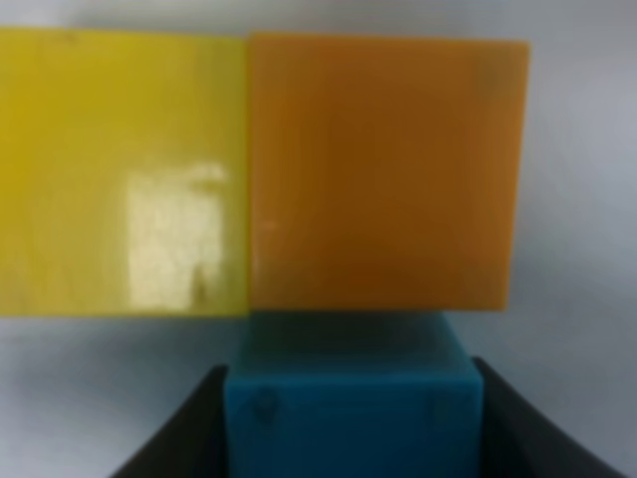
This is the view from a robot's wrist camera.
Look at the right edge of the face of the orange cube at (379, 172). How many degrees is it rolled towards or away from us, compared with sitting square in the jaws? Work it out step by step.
Normal (right, down, forward): [0.04, 0.16, -0.99]
Line between the fingertips: [1.00, 0.01, 0.03]
Result: 0 deg.
